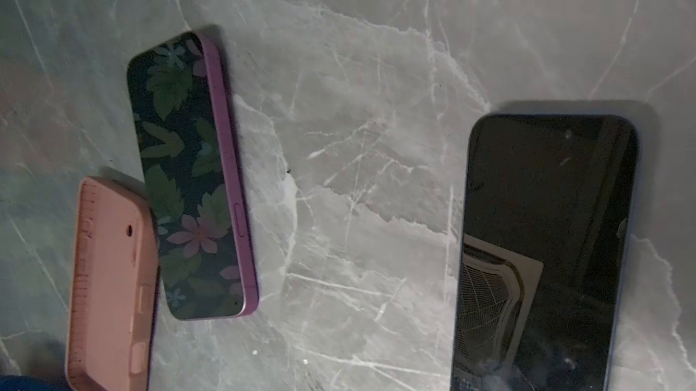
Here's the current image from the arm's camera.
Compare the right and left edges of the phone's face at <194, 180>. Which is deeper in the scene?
Left
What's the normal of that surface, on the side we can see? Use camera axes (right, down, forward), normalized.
x=-0.66, y=-0.10, z=-0.75
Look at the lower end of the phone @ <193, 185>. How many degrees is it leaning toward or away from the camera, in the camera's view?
12 degrees toward
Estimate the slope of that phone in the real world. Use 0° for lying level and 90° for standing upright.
2 degrees
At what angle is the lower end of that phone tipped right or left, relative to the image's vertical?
10 degrees right
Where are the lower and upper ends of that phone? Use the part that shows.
<216, 318> and <163, 23>
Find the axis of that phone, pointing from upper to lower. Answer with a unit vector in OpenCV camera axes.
x=0.07, y=0.98, z=-0.18
